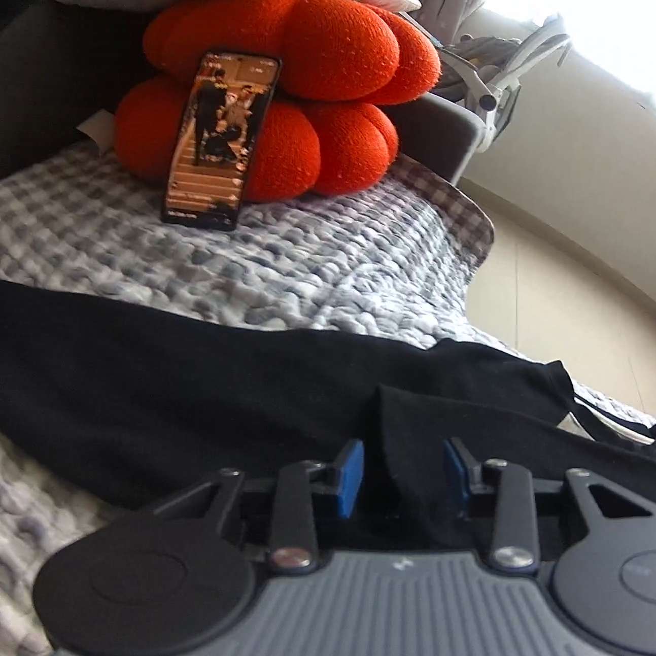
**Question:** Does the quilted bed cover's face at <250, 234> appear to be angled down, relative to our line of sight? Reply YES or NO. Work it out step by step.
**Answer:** Normal (right, down, forward): x=0.25, y=-0.73, z=-0.64
Result: NO

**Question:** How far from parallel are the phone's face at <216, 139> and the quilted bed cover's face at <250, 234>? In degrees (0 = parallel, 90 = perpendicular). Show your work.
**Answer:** Normal (right, down, forward): x=0.08, y=0.42, z=-0.91
Other normal: x=0.25, y=-0.73, z=-0.64
Result: 73 degrees

